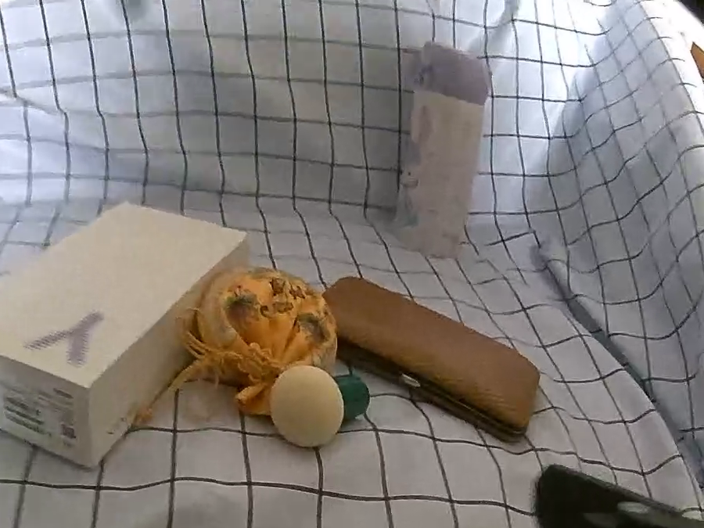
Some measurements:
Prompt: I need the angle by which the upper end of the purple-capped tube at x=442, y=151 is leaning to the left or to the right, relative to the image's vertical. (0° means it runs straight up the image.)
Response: 7° to the right

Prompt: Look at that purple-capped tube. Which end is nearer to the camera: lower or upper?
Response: the upper end

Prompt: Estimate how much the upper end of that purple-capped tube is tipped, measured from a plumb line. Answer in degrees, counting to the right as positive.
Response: -4

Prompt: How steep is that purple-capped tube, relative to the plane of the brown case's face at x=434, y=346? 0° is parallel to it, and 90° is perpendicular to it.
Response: 88°

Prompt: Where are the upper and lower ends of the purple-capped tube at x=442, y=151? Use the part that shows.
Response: x=452, y=47 and x=424, y=255

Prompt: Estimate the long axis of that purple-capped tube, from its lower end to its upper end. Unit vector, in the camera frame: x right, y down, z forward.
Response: (0.17, -0.89, -0.42)

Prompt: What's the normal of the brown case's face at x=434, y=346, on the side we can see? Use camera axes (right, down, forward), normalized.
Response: (0.19, -0.87, -0.45)

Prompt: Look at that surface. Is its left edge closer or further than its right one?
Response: closer

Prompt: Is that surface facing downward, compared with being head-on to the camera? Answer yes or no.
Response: no

